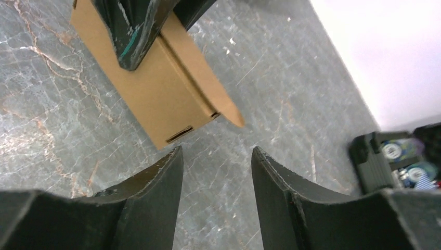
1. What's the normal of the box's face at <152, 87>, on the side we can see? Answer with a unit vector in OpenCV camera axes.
(-0.57, 0.43, -0.70)
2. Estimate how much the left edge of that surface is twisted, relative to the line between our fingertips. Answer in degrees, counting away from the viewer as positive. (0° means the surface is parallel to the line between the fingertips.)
35
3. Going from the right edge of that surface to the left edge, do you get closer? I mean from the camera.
no
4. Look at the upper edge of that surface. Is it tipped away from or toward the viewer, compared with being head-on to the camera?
toward the viewer
